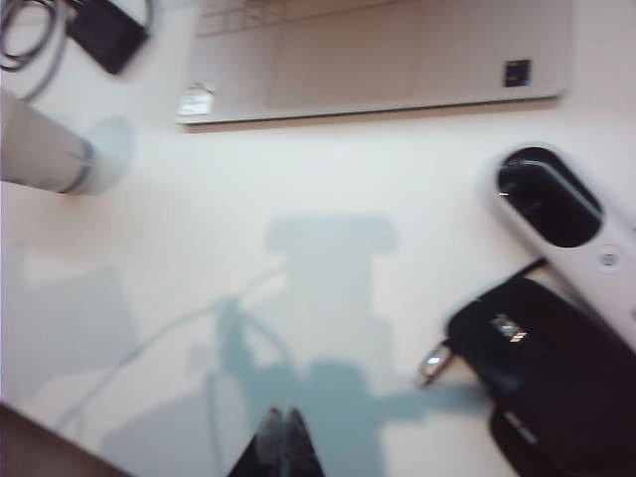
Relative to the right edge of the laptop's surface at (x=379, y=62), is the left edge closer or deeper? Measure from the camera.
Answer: deeper
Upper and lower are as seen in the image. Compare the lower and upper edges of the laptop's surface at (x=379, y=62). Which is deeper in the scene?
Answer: the upper edge
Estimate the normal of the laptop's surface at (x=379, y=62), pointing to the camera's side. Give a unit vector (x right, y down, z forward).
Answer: x=-0.41, y=-0.22, z=-0.89
